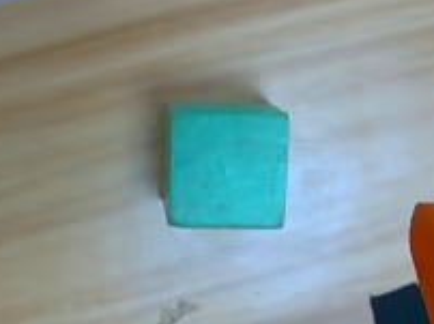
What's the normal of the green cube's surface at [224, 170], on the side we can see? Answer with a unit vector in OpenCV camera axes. x=0.10, y=0.17, z=-0.98
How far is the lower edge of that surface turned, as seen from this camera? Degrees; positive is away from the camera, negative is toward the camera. 10
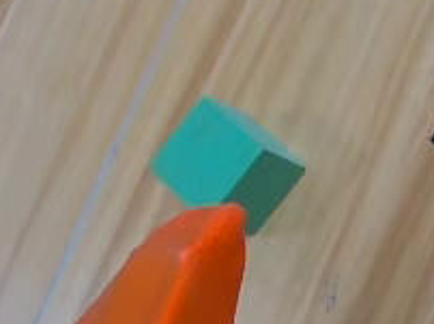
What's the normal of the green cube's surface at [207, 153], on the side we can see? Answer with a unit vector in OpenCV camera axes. x=-0.53, y=-0.21, z=-0.82
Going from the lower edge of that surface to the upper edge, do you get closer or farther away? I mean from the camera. Farther away.
